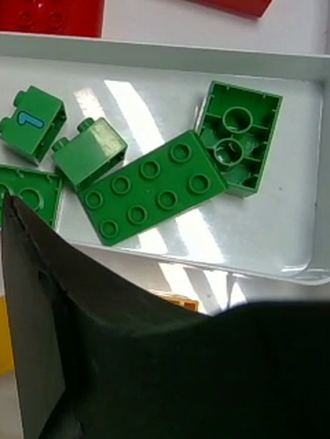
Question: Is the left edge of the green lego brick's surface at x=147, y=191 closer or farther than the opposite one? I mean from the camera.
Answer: Farther

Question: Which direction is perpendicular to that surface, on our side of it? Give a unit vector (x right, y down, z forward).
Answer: x=-0.24, y=0.09, z=-0.97

